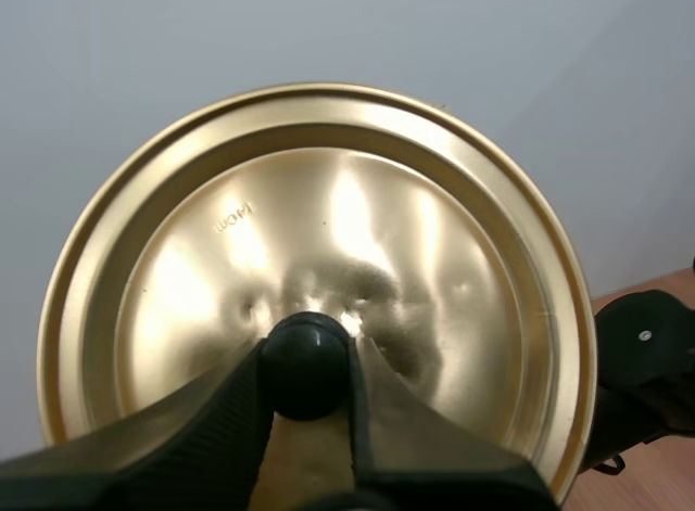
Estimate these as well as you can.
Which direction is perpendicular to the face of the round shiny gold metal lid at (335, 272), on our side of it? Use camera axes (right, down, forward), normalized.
[-0.04, -0.10, -0.99]
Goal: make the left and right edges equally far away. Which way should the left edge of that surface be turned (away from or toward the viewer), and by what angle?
turn it toward the viewer by 4 degrees
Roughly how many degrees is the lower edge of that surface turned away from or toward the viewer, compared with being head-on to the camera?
toward by 3 degrees
